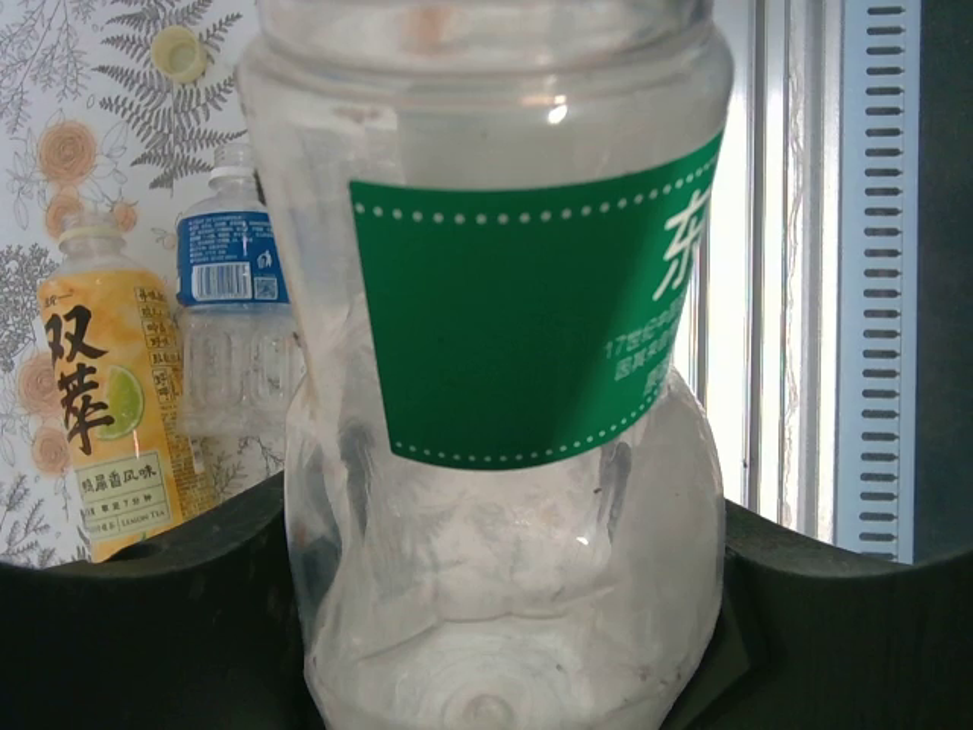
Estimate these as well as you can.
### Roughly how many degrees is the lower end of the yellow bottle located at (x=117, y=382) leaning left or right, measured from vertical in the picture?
Right by 13°.

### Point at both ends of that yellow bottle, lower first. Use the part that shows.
(x=154, y=544) and (x=79, y=212)

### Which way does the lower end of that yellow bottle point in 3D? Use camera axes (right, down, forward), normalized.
x=0.25, y=0.97, z=-0.06

